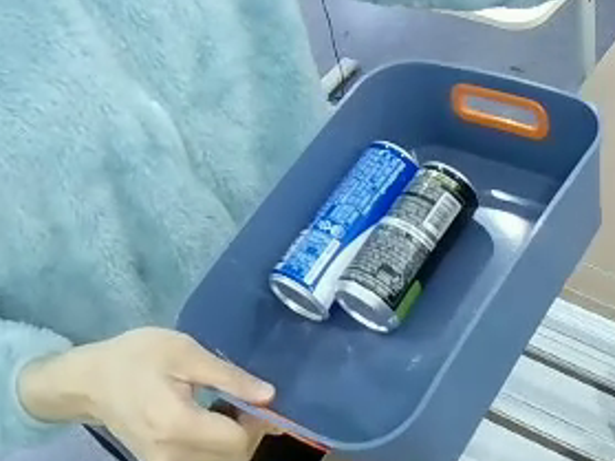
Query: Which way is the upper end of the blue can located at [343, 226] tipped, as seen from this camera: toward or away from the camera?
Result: away
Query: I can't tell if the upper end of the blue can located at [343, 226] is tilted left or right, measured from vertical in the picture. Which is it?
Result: right
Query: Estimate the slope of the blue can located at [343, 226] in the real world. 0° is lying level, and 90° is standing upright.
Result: 3 degrees
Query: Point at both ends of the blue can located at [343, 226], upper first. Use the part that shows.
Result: [401, 148] and [287, 307]
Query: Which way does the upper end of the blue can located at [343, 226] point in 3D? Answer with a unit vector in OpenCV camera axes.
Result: [0.55, -0.77, 0.33]
